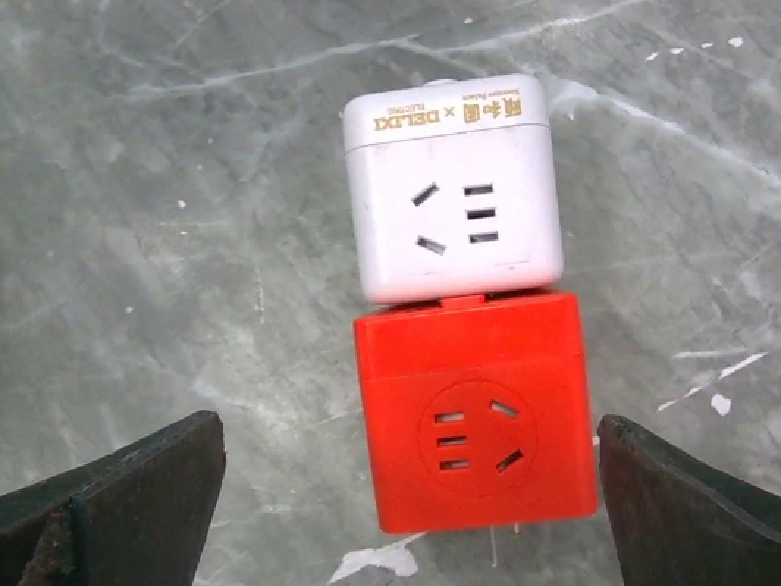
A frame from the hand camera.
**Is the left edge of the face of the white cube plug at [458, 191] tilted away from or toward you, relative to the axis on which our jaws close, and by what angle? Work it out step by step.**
Normal (right, down, forward): [-0.11, -0.02, -0.99]
Line between the fingertips: [1.00, 0.00, -0.07]
Result: 2° away from me

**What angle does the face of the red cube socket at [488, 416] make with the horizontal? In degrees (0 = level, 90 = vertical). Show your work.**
Normal (right, down, forward): [-0.14, 0.02, -0.99]
Up: [-0.15, -0.12, -0.98]
Result: 8°

